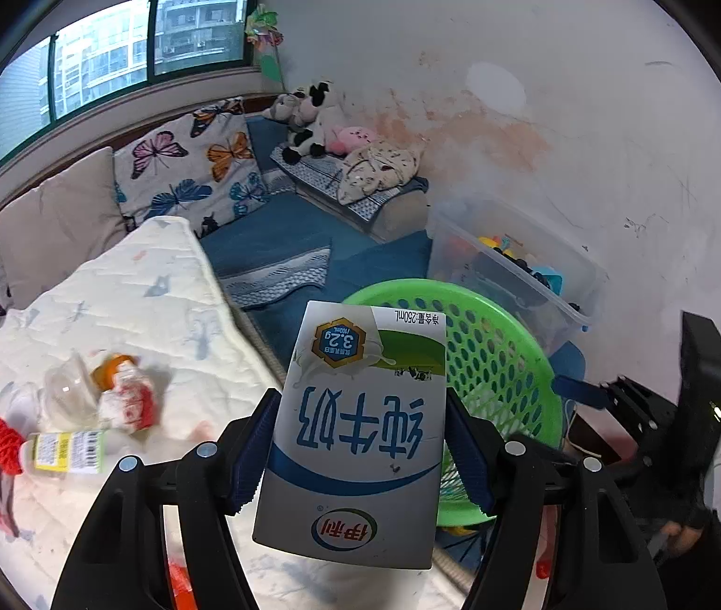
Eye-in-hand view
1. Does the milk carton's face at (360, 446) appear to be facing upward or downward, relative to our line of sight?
upward
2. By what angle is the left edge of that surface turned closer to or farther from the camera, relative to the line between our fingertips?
farther from the camera by 3 degrees
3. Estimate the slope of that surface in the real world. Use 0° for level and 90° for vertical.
10 degrees
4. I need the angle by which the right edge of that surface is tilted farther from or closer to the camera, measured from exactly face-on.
closer to the camera by 2 degrees
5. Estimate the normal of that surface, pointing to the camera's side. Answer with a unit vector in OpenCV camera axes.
x=-0.03, y=-0.61, z=-0.79
